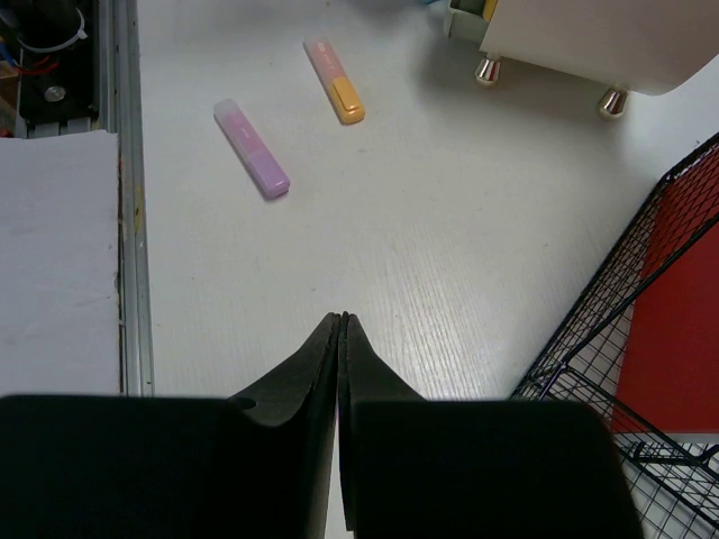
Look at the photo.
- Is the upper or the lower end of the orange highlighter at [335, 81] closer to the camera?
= Lower
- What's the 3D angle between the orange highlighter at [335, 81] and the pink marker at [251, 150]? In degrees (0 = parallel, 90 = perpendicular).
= 11°
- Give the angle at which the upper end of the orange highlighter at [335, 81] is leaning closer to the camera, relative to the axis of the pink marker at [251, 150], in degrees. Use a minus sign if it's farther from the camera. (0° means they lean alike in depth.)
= -3
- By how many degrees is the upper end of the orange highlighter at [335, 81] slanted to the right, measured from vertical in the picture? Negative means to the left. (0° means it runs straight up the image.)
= -27
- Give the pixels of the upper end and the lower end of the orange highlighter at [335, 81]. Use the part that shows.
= [312, 36] and [356, 122]
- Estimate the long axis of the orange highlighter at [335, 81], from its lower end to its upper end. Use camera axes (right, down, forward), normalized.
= (-0.38, -0.86, 0.35)
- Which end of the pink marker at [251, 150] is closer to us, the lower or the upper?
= Lower
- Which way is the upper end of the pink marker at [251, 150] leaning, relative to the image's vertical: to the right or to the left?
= Left
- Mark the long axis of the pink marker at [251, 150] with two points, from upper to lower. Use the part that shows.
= [219, 102] and [281, 194]
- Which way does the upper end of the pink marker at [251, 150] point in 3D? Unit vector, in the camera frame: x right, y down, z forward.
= (-0.54, -0.77, 0.34)
